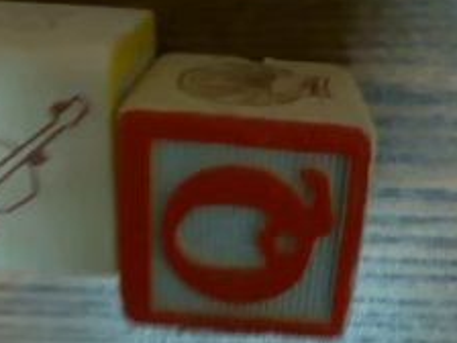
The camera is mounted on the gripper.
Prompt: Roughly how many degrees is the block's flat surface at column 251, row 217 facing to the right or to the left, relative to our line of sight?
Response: 4 degrees left

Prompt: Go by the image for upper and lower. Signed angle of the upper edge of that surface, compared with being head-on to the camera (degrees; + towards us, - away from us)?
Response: 25

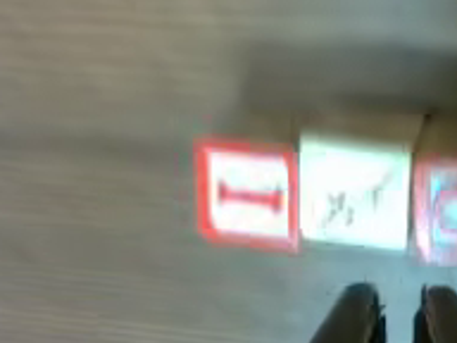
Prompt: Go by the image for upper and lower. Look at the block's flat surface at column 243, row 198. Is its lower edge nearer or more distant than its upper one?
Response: More distant

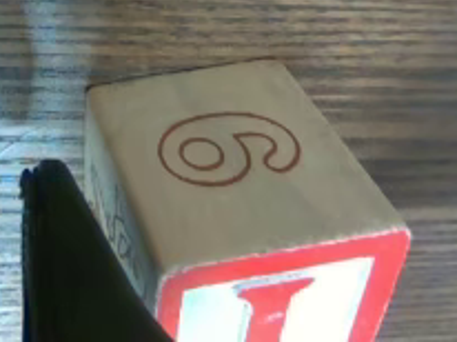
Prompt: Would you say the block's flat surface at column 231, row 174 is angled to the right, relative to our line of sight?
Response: Yes

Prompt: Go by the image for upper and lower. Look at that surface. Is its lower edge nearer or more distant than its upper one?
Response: Nearer

